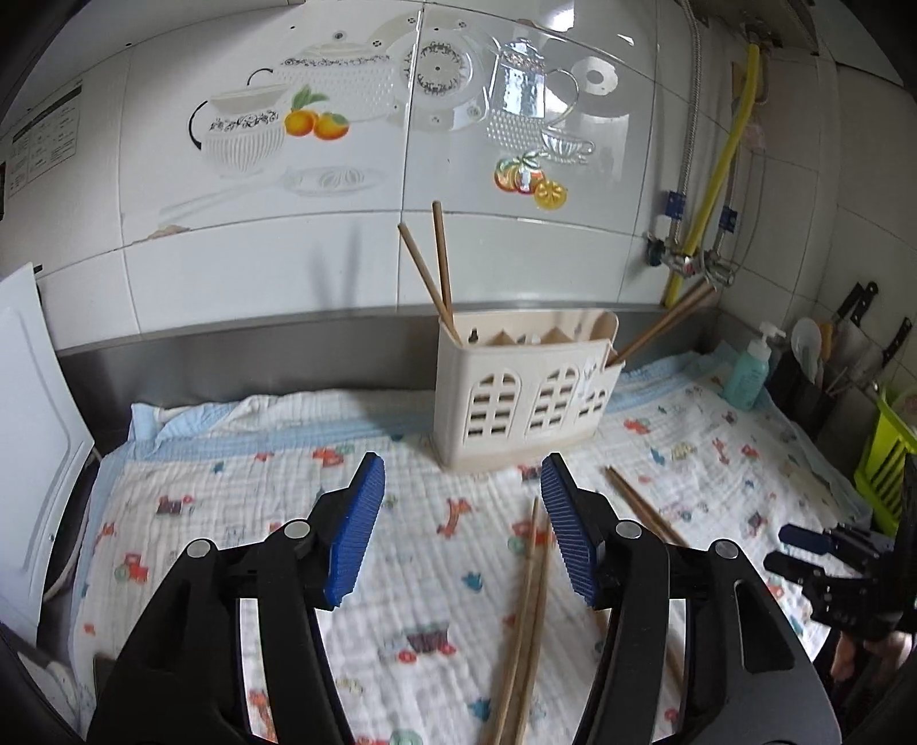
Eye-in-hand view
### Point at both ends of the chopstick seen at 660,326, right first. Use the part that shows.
712,283 and 607,367

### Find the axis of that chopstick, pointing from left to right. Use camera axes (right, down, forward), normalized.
[0.54, -0.54, -0.65]

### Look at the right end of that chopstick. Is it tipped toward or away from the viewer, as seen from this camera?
toward

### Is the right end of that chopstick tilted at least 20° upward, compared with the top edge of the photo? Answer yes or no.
yes

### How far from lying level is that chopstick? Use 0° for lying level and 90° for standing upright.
58°

